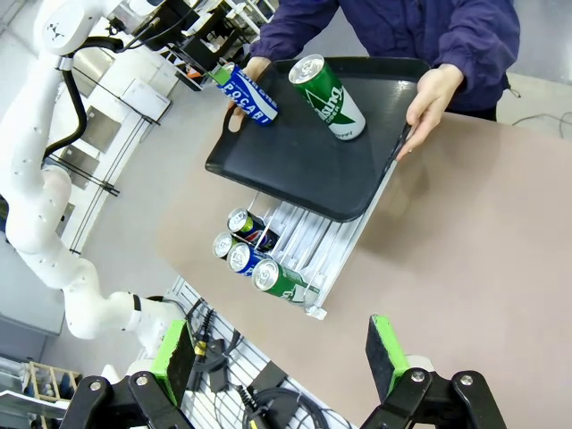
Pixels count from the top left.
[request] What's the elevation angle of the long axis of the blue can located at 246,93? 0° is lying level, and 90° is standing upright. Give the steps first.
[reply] Ends: upper 220,67; lower 272,120
Axis, lower to upper (right, down, forward): x=-0.48, y=-0.33, z=-0.81
Up: x=-0.56, y=-0.39, z=-0.73
Result: 82 degrees
